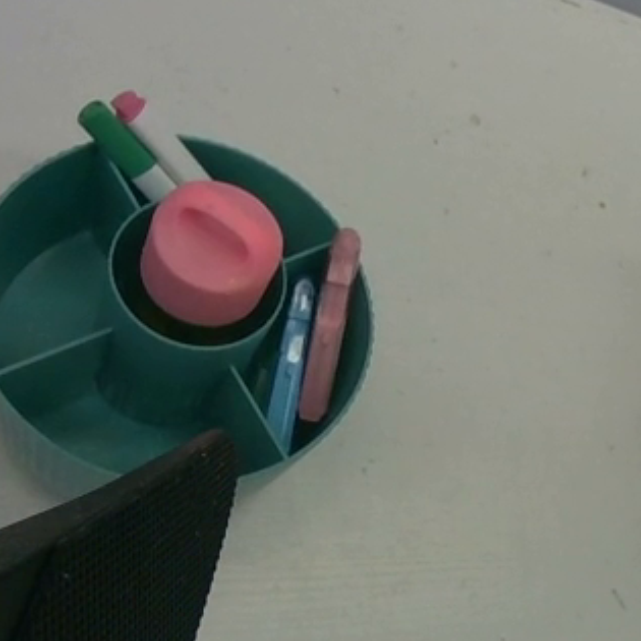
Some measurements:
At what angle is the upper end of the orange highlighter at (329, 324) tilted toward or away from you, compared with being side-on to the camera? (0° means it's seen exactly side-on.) toward me by 4 deg
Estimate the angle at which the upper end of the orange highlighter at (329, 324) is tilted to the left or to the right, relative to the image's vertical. to the right by 11 deg
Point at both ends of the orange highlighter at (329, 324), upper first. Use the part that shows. (349, 228) and (310, 421)
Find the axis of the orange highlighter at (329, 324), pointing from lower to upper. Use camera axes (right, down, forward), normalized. [0.20, -0.98, -0.06]
